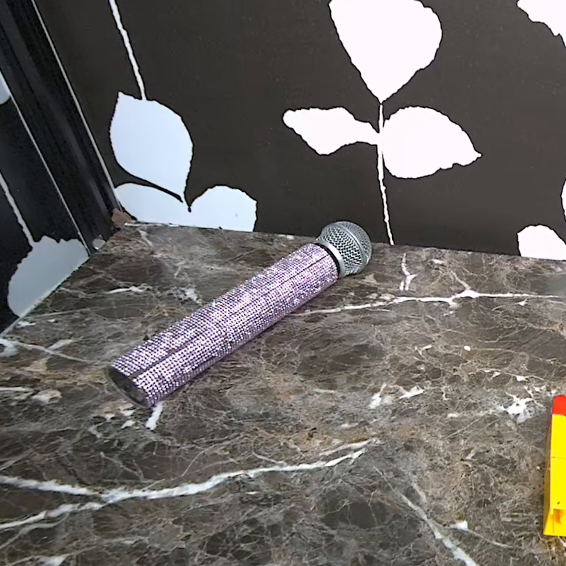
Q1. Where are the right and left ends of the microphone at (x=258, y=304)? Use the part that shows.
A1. (x=366, y=233) and (x=124, y=392)

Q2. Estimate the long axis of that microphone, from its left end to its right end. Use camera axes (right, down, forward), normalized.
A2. (0.70, -0.51, 0.50)

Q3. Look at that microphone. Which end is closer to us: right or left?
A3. The left end.

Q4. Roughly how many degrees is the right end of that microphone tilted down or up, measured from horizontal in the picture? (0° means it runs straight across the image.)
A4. Up by 33 degrees.

